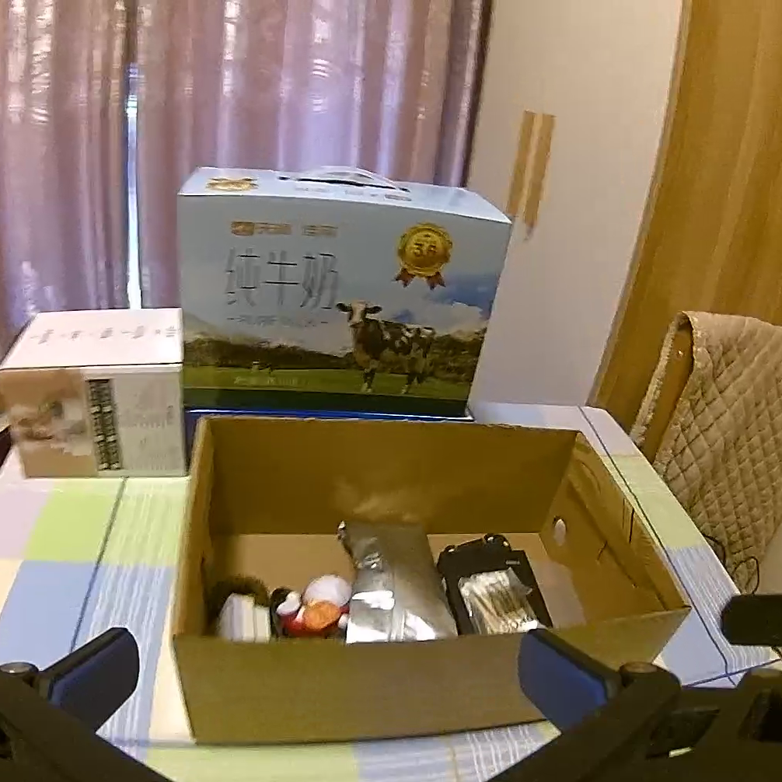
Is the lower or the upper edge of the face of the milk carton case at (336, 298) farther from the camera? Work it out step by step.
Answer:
Normal (right, down, forward): x=0.16, y=0.50, z=-0.85
Result: Lower
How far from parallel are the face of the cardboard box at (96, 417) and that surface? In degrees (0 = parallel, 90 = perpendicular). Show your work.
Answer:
Normal (right, down, forward): x=0.22, y=0.50, z=-0.84
Other normal: x=0.16, y=0.50, z=-0.85
Result: 3 degrees
